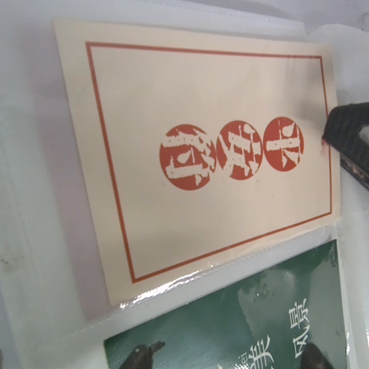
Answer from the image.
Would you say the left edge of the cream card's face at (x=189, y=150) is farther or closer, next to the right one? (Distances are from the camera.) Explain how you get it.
Normal (right, down, forward): x=0.39, y=-0.05, z=-0.92
Result: Closer
